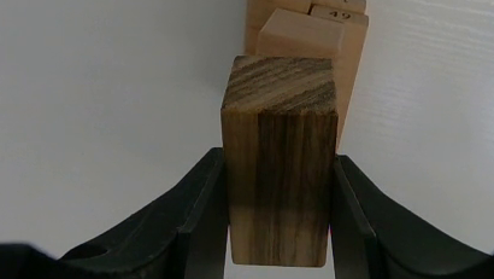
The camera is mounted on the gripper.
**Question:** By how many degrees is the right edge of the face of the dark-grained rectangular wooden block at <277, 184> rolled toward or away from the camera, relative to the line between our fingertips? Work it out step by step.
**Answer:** Normal (right, down, forward): x=-0.11, y=0.59, z=-0.80
Line between the fingertips: x=1.00, y=0.00, z=-0.07
Result: 3 degrees toward

